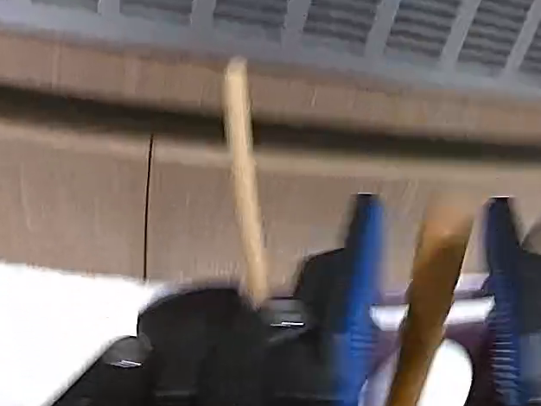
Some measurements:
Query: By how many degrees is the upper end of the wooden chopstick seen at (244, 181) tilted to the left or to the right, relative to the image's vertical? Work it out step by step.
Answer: Ends: upper (234, 58); lower (262, 303)
Result: left by 7°
